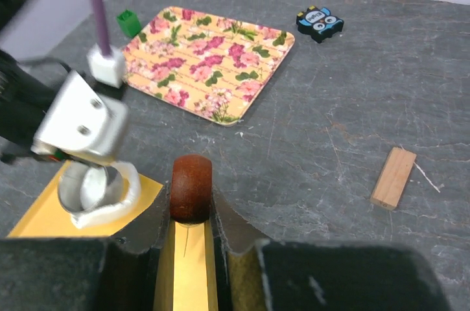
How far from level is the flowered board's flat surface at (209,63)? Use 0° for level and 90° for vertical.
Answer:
0°
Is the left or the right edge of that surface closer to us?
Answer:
right
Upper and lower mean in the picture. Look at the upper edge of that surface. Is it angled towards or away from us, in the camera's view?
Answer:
away
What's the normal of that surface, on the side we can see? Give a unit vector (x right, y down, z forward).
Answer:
(-0.11, -0.49, -0.87)
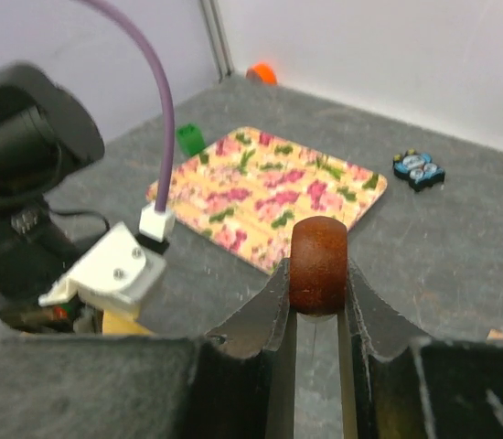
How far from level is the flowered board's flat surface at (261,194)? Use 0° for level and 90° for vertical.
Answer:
1°
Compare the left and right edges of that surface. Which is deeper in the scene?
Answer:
left
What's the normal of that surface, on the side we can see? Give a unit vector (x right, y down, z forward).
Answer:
(-0.21, -0.72, -0.66)
